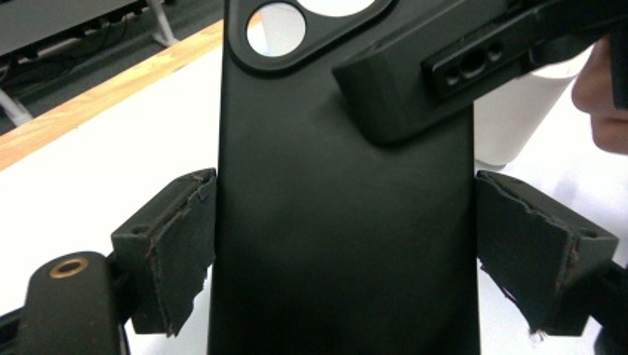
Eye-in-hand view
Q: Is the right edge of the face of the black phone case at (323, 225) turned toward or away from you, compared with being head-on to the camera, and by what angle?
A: Toward me by 4°
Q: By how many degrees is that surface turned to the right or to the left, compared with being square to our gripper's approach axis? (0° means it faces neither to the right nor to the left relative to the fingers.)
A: To the left by 6°
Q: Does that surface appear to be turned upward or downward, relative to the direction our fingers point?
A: Upward
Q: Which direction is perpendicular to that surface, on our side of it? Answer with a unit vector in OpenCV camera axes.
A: x=-0.09, y=-0.15, z=-0.98
